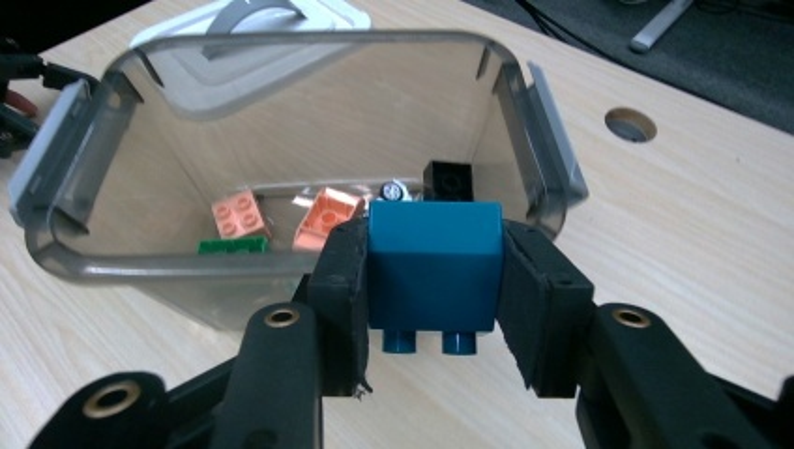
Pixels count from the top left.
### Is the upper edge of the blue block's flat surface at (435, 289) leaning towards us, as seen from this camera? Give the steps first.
Normal (right, down, forward): [-0.04, 0.23, -0.97]
Result: Yes.

